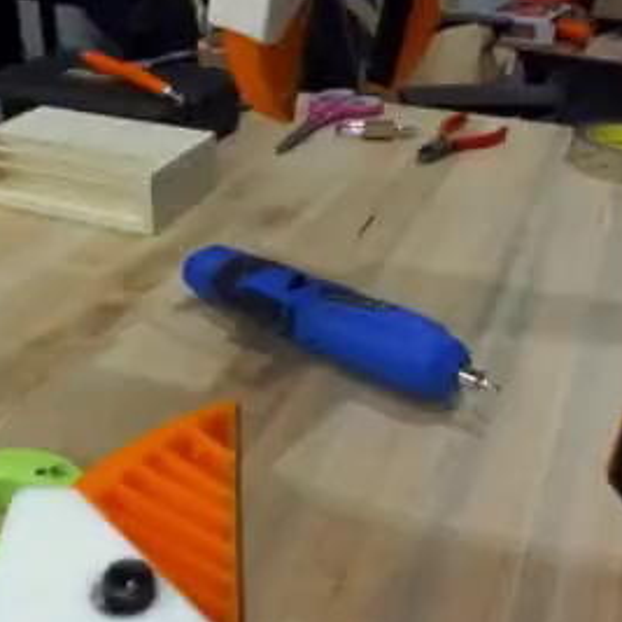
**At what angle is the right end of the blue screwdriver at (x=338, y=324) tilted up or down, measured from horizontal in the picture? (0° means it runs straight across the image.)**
down by 23°

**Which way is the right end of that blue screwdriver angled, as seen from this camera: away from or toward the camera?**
toward

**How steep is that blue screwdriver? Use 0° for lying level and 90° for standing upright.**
1°

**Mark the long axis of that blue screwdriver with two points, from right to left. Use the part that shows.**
(x=496, y=392) and (x=186, y=258)

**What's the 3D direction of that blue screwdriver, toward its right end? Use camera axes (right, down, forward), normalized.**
[0.77, 0.33, -0.54]

